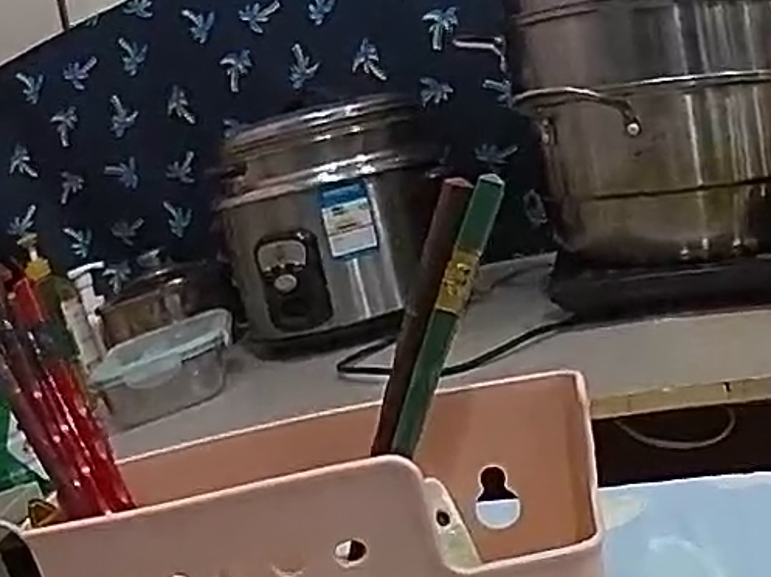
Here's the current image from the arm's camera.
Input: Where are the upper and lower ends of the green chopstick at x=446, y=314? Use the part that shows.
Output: x=495, y=174 and x=401, y=456
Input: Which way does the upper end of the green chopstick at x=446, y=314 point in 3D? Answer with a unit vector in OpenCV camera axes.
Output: x=0.26, y=-0.94, z=-0.22
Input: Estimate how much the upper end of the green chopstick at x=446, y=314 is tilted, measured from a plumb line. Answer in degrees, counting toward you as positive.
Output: 2
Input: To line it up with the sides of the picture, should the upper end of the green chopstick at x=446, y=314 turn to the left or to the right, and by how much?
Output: turn it to the left by 18 degrees
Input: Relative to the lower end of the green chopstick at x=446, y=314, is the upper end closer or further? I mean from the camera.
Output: closer
